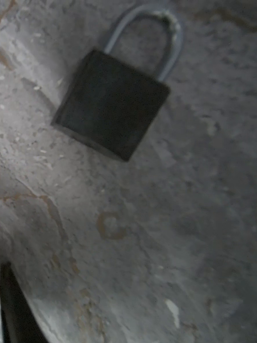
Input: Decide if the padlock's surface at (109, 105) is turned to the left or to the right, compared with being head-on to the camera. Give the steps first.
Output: Normal (right, down, forward): x=0.52, y=0.17, z=-0.84
Result: Right.
